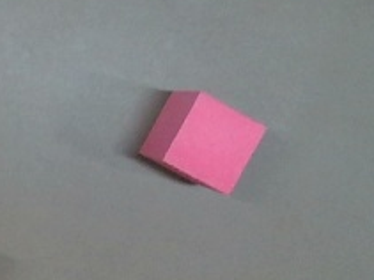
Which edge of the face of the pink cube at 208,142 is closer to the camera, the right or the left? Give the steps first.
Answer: Normal (right, down, forward): (0.33, 0.09, -0.94)
Result: left
